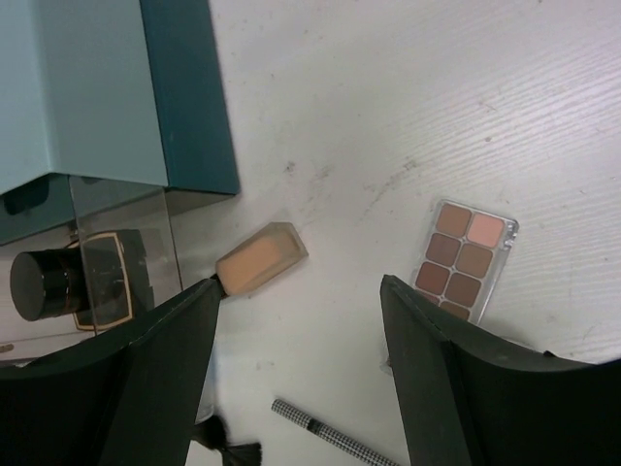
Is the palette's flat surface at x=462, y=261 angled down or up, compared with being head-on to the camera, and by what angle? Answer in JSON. {"direction": "down", "degrees": 4}
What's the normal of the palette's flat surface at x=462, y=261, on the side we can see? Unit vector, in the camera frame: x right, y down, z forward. [-0.43, 0.00, -0.90]
